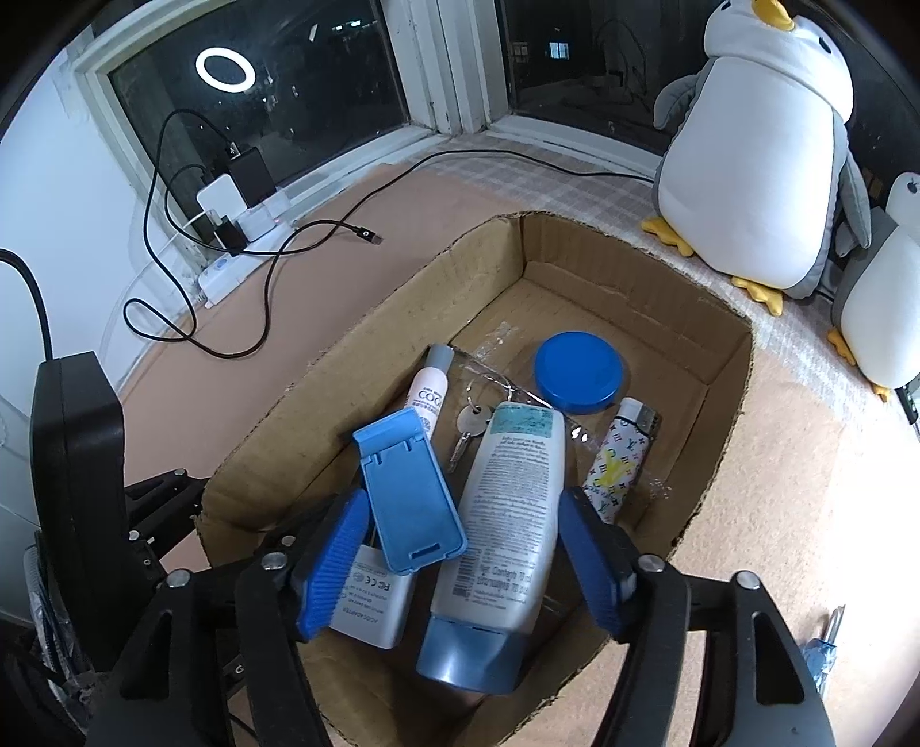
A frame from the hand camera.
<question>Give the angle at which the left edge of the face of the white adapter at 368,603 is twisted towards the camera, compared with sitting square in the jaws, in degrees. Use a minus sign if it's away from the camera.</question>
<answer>-7</answer>
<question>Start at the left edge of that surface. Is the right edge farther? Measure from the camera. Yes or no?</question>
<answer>No</answer>
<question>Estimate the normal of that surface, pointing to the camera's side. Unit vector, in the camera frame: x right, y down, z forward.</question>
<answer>(-0.13, -0.52, -0.85)</answer>
